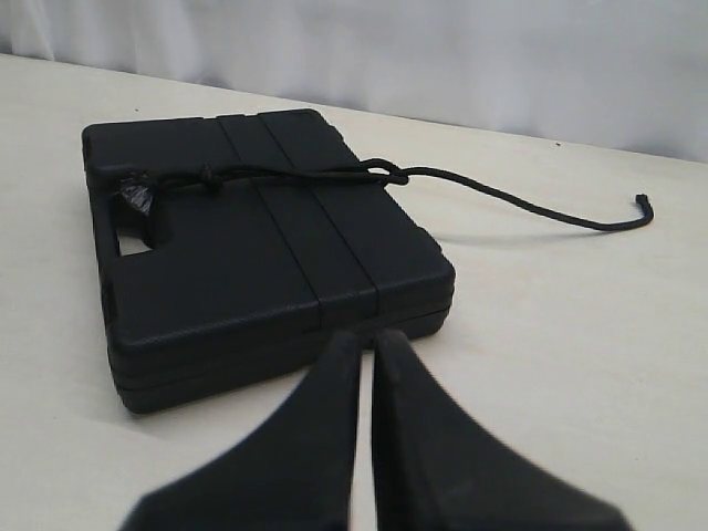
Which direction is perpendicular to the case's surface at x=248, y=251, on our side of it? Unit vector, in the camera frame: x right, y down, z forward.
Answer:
(0.11, -0.77, -0.62)
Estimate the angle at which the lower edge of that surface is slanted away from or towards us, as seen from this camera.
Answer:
52° towards
